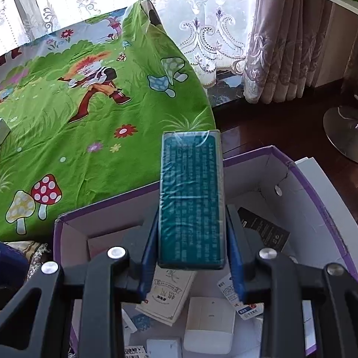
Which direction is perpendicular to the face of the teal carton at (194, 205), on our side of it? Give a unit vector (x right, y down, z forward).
x=-0.14, y=-0.38, z=-0.91

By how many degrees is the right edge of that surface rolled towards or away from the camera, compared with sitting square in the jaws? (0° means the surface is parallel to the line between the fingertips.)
towards the camera by 5°

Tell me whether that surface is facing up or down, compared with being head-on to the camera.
up

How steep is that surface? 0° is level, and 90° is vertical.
7°

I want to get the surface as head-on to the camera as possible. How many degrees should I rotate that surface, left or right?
turn it right by 5°

